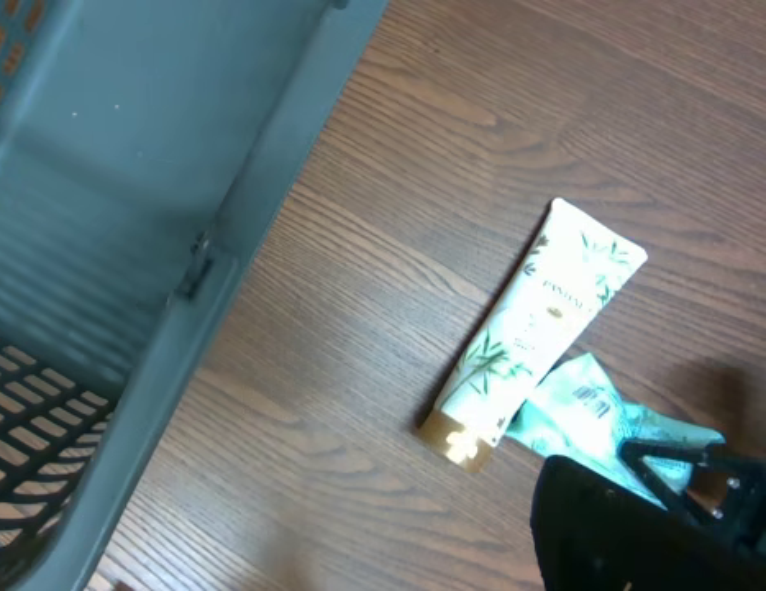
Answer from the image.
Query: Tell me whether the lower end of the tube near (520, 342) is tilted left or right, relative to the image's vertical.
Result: Left.
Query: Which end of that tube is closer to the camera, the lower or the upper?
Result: Lower.
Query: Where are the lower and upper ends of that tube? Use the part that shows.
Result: (442, 455) and (606, 218)
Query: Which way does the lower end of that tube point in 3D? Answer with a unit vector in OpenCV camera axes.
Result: [-0.56, 0.79, -0.25]
